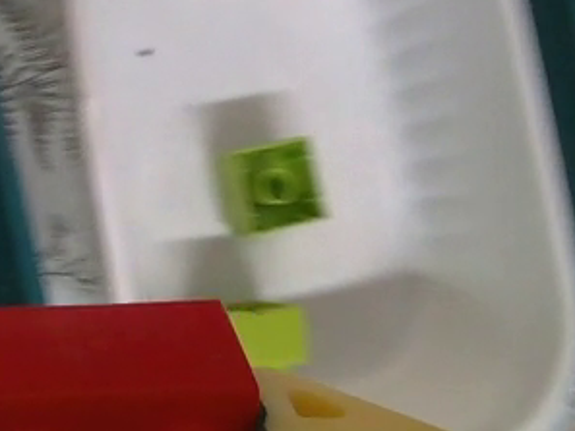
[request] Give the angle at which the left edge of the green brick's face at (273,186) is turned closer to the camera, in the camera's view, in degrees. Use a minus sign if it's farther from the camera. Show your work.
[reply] Normal (right, down, forward): (0.45, -0.02, -0.90)
Result: 26
